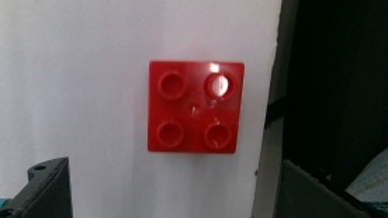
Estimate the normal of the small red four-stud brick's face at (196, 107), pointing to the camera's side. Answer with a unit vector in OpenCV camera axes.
[0.13, 0.13, -0.98]
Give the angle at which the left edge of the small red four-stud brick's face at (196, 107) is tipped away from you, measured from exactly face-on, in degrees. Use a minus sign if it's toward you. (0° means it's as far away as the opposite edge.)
-8
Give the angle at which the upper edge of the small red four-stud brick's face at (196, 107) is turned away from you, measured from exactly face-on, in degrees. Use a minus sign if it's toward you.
-7
